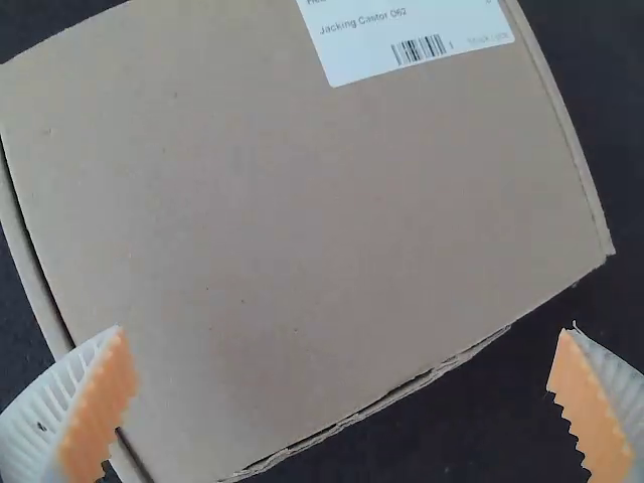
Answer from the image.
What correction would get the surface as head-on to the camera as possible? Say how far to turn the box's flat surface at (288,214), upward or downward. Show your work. Normal (right, down, forward): x=0.22, y=-0.08, z=-0.97
Result: Turn it down by 7 deg.
